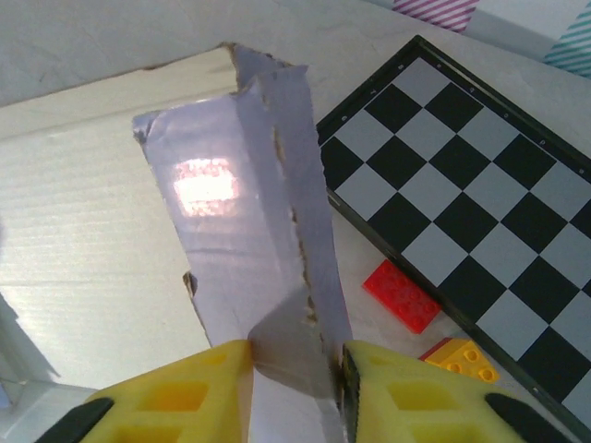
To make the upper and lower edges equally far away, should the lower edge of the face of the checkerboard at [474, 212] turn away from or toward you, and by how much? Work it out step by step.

Normal (right, down, forward): x=-0.07, y=-0.26, z=-0.96
Result: Turn it 18° away from me.

